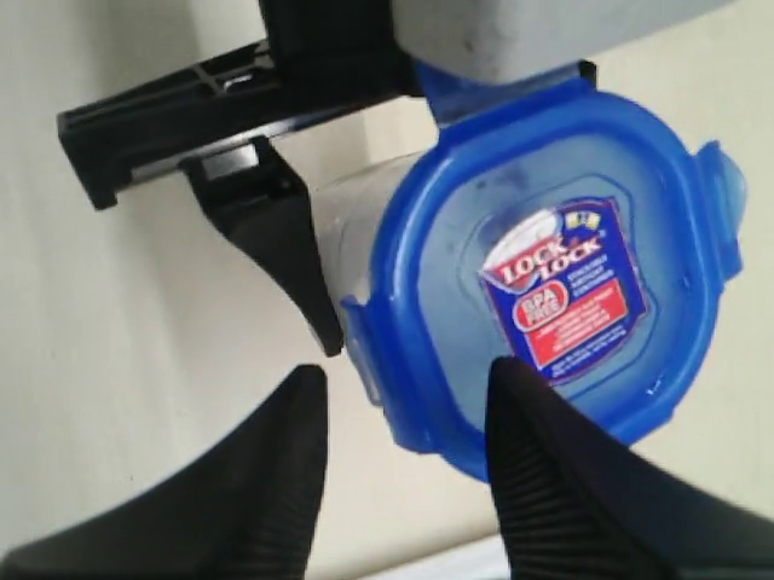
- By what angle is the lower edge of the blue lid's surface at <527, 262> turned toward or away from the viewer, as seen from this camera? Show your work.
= Normal (right, down, forward): (0.36, 0.14, -0.92)
Result: 7 degrees away
